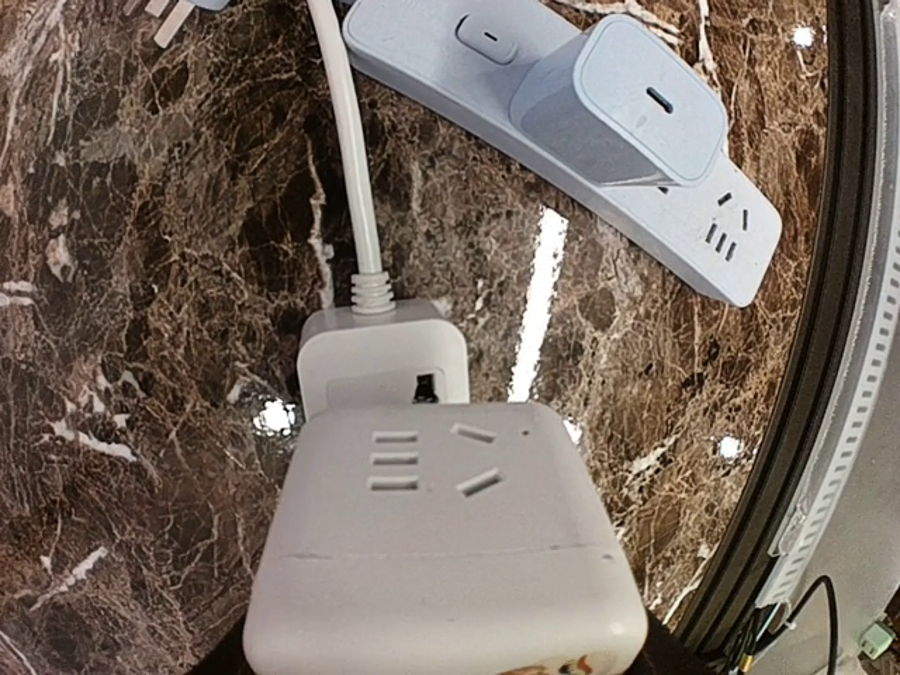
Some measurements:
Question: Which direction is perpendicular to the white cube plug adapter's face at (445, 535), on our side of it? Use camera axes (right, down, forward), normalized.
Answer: (0.00, -0.91, -0.41)

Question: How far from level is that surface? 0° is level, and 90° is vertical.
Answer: 80°

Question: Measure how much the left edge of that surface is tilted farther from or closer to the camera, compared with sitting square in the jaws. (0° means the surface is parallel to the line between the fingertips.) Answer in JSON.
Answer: {"direction": "closer", "degrees": 1}

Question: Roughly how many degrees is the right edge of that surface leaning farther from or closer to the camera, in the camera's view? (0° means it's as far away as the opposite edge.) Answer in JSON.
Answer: {"direction": "none", "degrees": 0}

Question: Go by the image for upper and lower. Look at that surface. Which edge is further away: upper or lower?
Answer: upper

